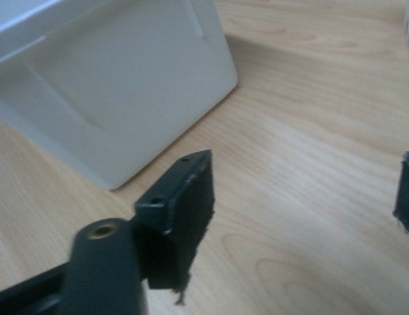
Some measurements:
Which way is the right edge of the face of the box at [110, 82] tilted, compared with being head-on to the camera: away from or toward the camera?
away
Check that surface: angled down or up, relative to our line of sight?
down
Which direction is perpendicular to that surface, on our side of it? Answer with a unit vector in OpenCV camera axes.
[0.64, 0.43, -0.64]
